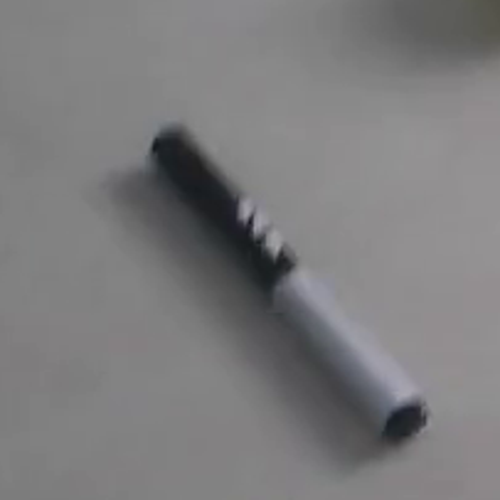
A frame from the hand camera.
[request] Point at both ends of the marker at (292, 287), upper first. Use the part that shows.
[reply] (158, 133) and (416, 432)
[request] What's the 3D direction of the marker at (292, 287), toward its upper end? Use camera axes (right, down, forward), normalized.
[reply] [-0.54, -0.66, 0.53]
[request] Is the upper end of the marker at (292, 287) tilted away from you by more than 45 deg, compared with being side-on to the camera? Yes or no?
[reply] no
